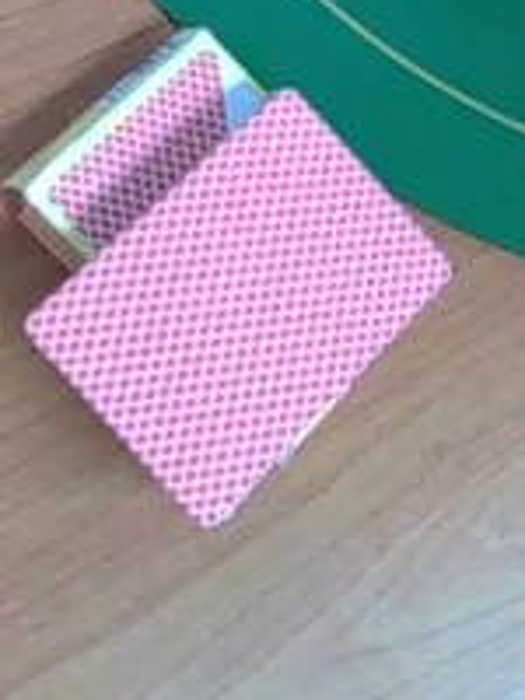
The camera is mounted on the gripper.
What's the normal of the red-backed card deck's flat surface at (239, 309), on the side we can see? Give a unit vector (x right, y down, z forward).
[0.30, -0.09, -0.95]
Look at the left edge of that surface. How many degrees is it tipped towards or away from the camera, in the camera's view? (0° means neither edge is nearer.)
towards by 17°
